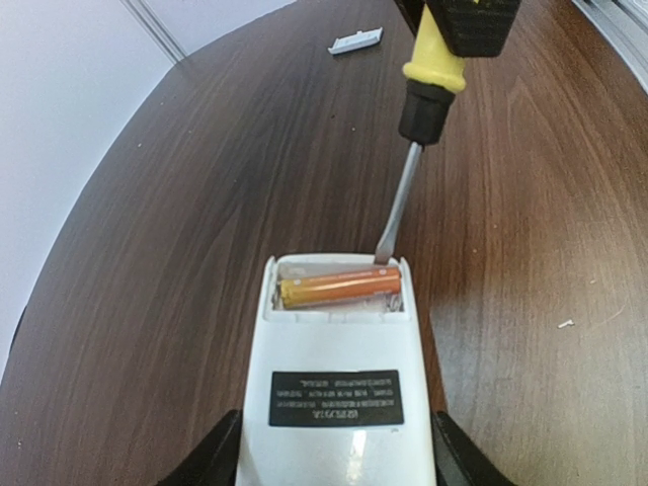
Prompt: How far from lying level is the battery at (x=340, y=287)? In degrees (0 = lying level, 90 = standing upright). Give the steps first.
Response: Ends: right (x=400, y=277); left (x=280, y=296)
Axis, left to right (right, down, forward): (0.99, -0.14, 0.05)
Up: (-0.43, -0.51, -0.74)
Result: 23°.

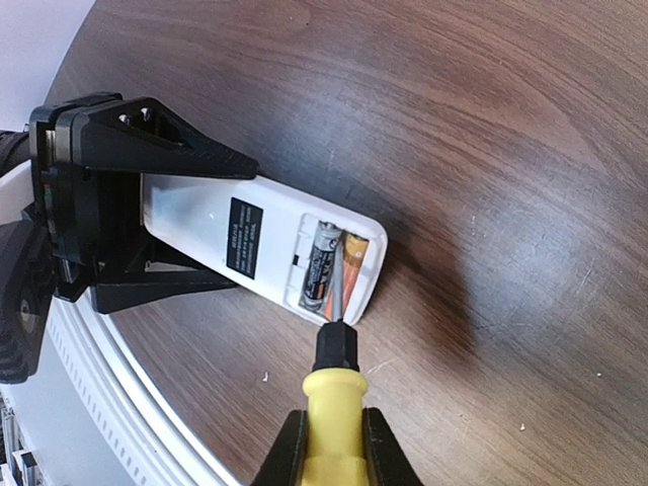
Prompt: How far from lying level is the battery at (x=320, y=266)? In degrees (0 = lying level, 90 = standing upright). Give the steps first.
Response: Ends: lower (x=310, y=310); upper (x=330, y=223)
Axis, upper to lower (right, down, forward): (-0.20, 0.86, 0.48)
Up: (-0.41, -0.05, -0.91)
Result: 23°.

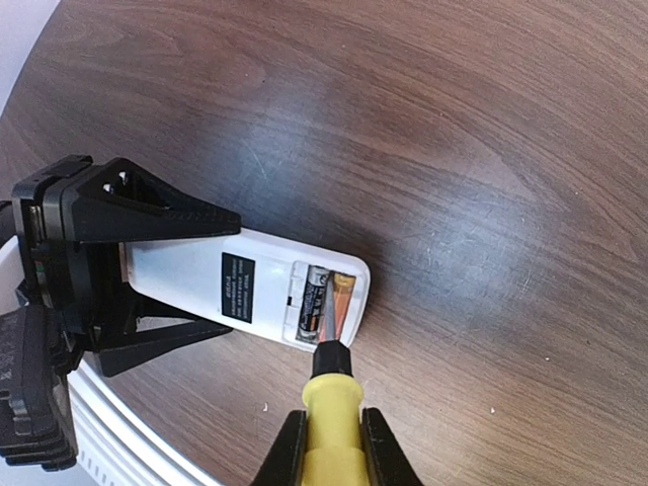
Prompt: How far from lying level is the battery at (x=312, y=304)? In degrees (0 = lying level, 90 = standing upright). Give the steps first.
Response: Ends: lower (x=307, y=341); upper (x=318, y=267)
Axis, upper to lower (right, down, forward): (-0.14, 0.93, 0.34)
Up: (-0.24, -0.05, -0.97)
Result: 20°.

